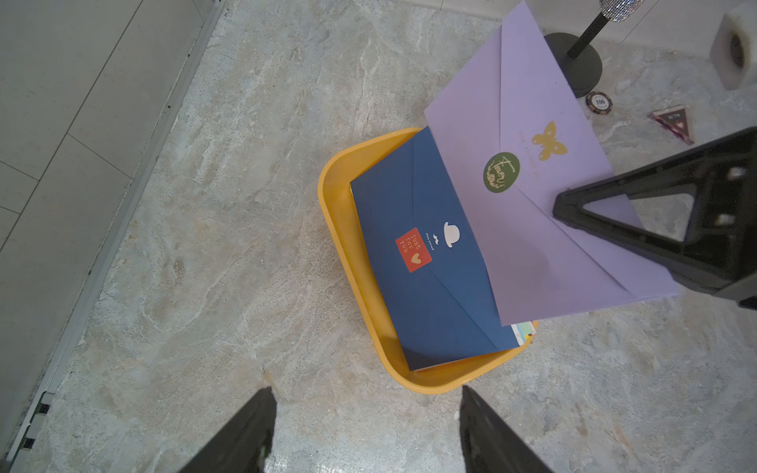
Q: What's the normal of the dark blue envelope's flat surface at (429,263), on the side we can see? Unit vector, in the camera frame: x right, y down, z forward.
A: [-0.57, 0.01, -0.82]
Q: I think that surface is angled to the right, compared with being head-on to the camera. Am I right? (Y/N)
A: N
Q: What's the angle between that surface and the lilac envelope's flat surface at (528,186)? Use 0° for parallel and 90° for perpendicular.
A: 12 degrees
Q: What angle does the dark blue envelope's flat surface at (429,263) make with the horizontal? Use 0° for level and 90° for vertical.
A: 44 degrees
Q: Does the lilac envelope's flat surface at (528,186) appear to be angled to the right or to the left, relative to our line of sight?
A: to the left
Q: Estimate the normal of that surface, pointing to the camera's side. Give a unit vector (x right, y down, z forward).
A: [-0.72, 0.09, -0.69]
